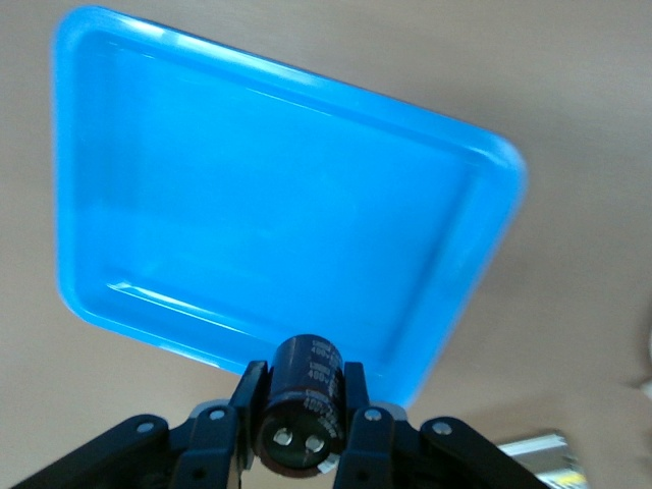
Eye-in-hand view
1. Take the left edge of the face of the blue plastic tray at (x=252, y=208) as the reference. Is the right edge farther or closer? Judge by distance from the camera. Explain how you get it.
Normal (right, down, forward): [-0.13, 0.40, -0.91]
Result: Closer
